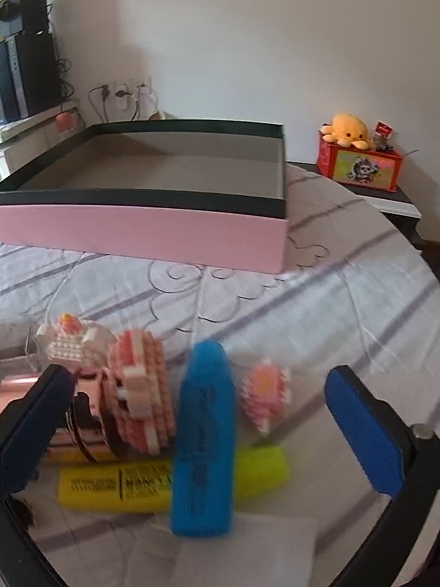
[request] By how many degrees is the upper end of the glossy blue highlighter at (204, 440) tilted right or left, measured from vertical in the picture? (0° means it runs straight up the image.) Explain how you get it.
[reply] Ends: upper (208, 340); lower (199, 537)
Result: 3° right.
